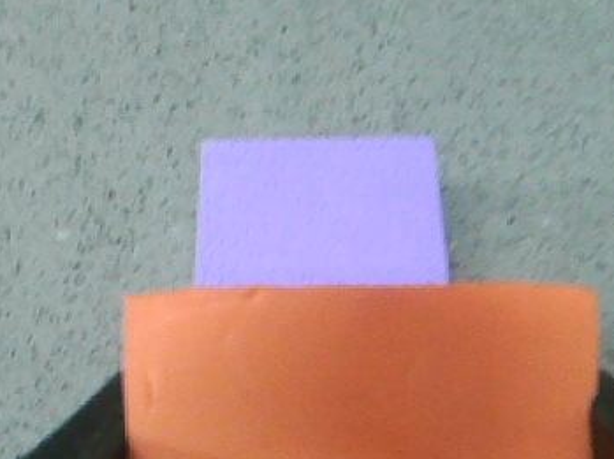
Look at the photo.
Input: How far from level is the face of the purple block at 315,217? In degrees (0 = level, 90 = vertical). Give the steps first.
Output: Normal (right, down, forward): (-0.05, -0.49, -0.87)
Up: (-0.04, -0.47, -0.88)
Result: 1°
